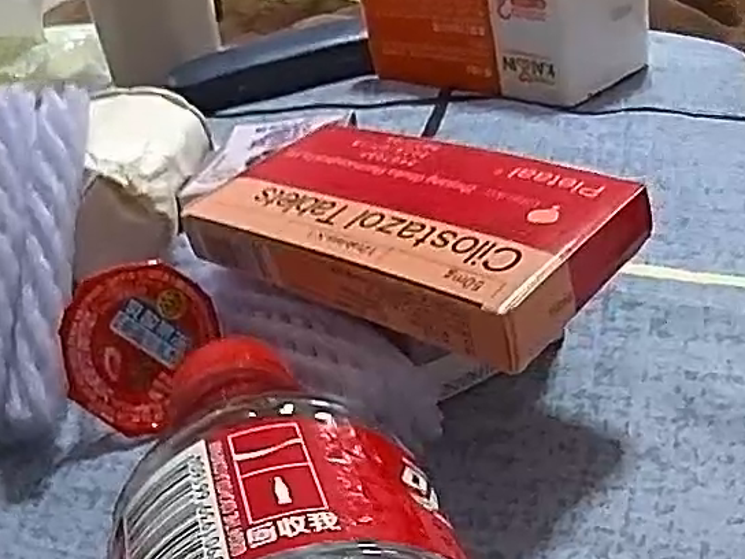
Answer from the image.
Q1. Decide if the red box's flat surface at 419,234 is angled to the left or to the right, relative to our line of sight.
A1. To the left

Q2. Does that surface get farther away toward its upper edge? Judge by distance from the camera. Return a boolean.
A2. True

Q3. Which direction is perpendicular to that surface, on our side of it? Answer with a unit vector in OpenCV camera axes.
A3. x=-0.21, y=-0.82, z=-0.54

